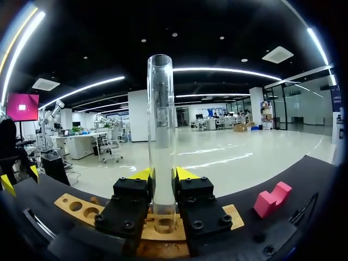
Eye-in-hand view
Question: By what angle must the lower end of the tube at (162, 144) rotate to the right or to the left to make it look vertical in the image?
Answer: turn it 2 deg to the left

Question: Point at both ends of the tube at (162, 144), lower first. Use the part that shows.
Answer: (166, 233) and (160, 54)

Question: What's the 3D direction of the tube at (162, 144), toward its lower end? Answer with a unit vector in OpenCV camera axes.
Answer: x=0.03, y=1.00, z=-0.01

